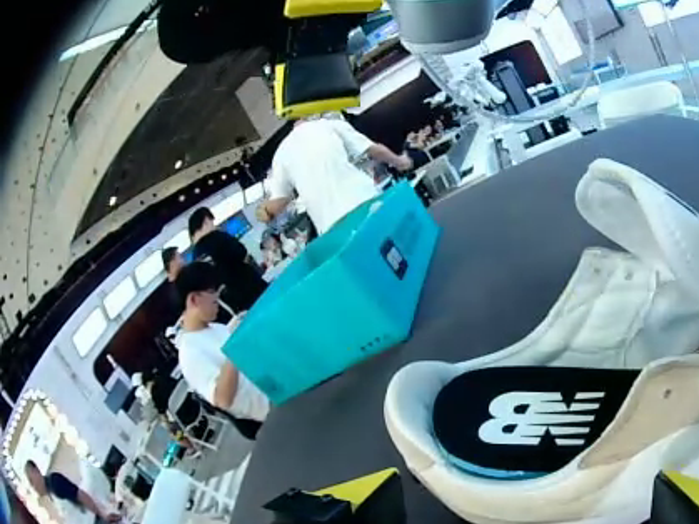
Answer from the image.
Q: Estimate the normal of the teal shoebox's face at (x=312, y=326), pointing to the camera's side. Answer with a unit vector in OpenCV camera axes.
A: (-0.30, 0.45, -0.84)
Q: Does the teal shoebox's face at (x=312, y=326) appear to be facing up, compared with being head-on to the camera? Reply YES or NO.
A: NO
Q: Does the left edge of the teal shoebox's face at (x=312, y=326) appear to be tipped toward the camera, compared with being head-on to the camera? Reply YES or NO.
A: NO
